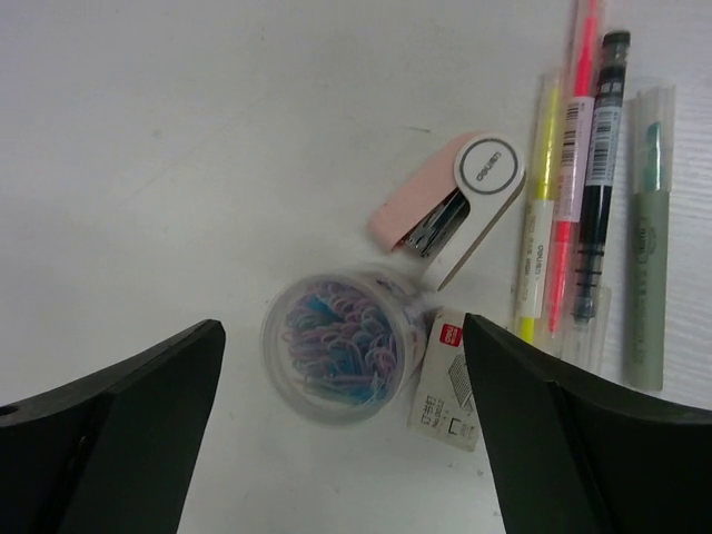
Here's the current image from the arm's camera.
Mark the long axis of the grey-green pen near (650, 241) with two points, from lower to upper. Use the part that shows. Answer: (646, 389) and (653, 87)
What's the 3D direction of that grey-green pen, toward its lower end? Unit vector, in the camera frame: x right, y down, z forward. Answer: [-0.01, 1.00, 0.00]
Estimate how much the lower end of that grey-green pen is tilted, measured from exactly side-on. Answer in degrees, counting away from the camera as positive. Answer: -3
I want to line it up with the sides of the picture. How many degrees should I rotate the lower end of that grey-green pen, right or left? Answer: Turn it 1° right.
